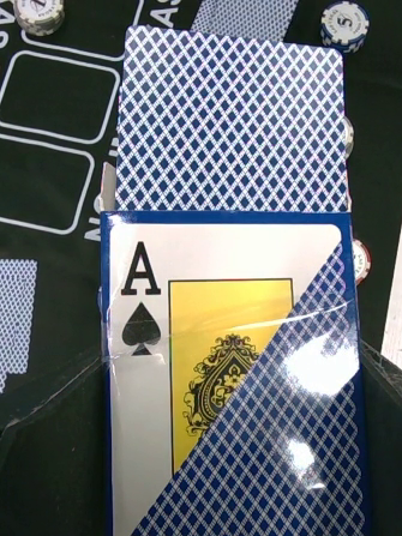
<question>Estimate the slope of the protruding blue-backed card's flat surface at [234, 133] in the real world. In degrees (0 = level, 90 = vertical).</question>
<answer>7°</answer>
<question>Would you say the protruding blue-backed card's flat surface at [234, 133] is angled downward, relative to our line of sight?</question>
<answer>no</answer>
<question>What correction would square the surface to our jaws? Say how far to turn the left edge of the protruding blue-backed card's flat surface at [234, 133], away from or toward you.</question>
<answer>turn it 9° away from me</answer>
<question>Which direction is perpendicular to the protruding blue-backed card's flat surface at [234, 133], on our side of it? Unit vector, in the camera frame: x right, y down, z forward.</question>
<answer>x=0.03, y=-0.24, z=-0.97</answer>
